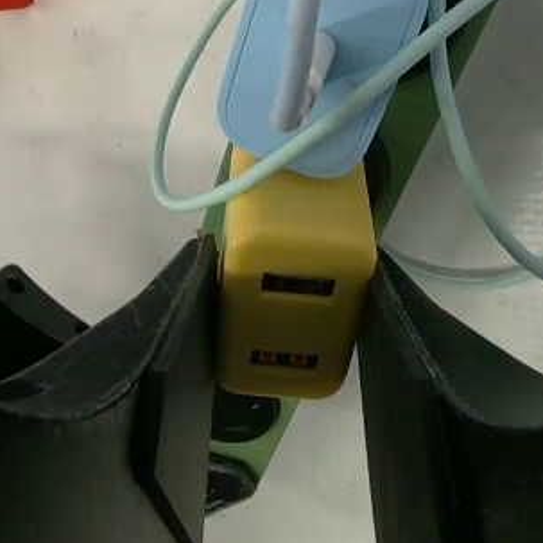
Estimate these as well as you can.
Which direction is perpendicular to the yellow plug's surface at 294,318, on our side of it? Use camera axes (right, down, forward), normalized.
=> x=-0.06, y=0.58, z=-0.81
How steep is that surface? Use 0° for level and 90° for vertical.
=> 45°
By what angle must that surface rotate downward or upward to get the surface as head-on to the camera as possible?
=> turn it 39° up
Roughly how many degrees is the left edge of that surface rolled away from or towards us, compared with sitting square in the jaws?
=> 1° away
